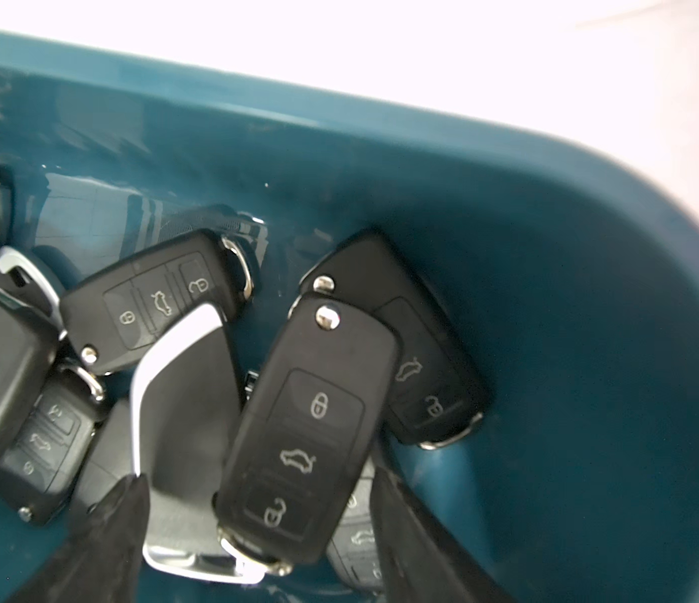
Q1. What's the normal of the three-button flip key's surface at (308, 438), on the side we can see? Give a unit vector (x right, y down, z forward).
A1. [0.24, -0.12, -0.96]

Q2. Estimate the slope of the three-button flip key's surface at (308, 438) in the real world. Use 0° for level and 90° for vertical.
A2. 15 deg

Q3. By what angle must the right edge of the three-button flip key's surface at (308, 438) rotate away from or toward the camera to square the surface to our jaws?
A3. turn it 1 deg away from the camera

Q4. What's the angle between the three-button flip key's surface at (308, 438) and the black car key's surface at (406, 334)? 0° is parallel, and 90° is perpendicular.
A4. 17 deg

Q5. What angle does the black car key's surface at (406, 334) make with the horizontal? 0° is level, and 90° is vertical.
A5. 3 deg

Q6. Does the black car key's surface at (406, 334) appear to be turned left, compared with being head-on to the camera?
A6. no

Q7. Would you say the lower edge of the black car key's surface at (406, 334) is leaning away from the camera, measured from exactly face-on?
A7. yes

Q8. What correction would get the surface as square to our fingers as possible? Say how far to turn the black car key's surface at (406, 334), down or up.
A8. turn it 17 deg down

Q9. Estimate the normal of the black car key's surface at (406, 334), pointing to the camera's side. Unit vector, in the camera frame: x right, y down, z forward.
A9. [0.13, 0.16, -0.98]

